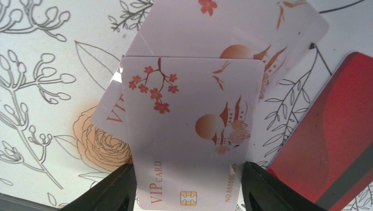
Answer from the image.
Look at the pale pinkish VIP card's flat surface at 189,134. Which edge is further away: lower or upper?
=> Lower.
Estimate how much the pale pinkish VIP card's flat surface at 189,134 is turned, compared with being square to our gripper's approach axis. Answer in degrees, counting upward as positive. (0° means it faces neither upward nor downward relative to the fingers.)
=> 0
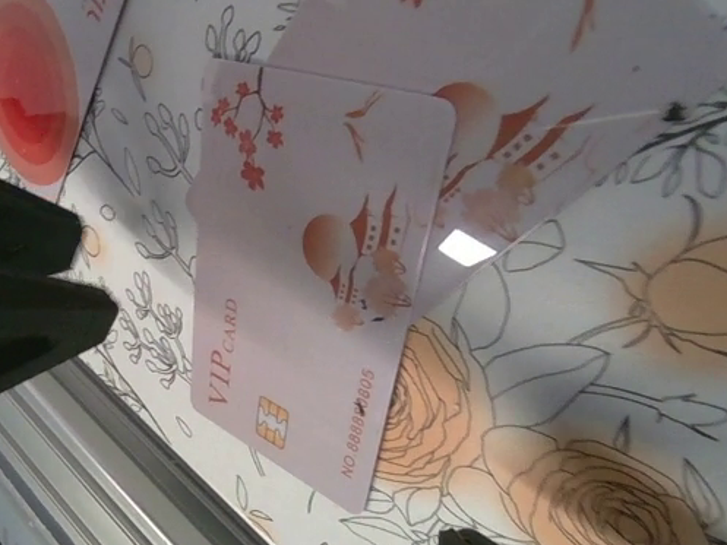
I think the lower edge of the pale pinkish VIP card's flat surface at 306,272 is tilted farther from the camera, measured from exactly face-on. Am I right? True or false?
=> True.
